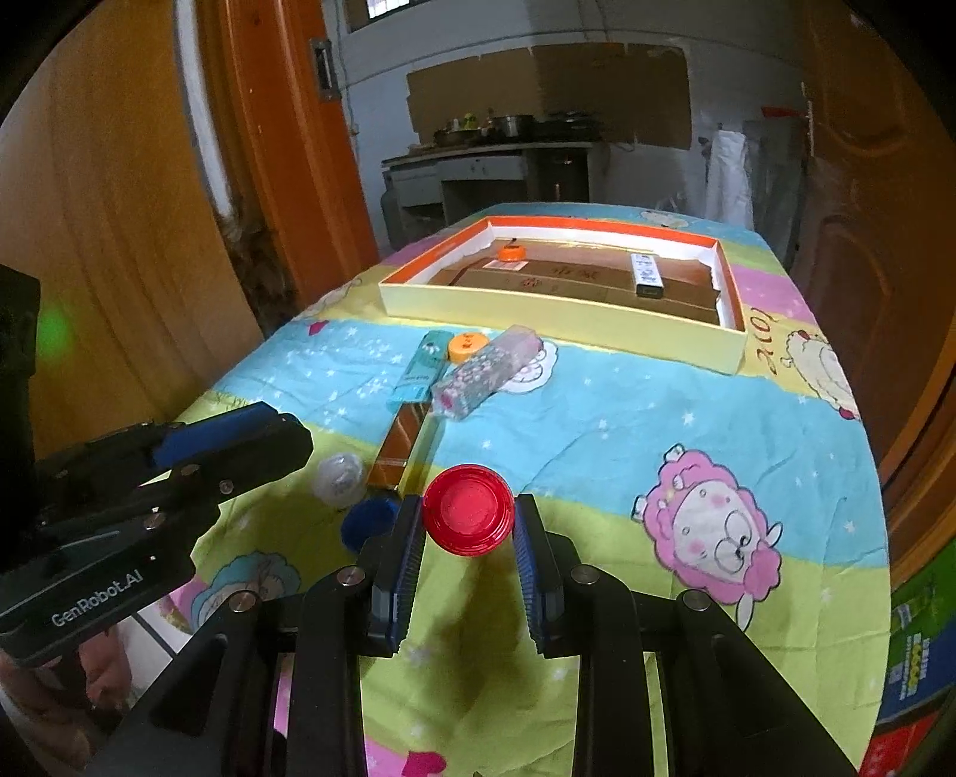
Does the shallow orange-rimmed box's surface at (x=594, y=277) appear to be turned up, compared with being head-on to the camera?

Yes

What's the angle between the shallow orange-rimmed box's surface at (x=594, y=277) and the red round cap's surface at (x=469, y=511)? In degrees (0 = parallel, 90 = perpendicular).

33 deg

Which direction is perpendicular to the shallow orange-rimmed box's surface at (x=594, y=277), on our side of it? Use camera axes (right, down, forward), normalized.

x=-0.12, y=-0.79, z=-0.61

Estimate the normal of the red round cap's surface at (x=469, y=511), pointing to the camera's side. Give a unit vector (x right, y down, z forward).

x=-0.12, y=-0.33, z=-0.94

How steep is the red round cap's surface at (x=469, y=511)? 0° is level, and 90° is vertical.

31 deg

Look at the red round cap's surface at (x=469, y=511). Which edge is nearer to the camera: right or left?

Right

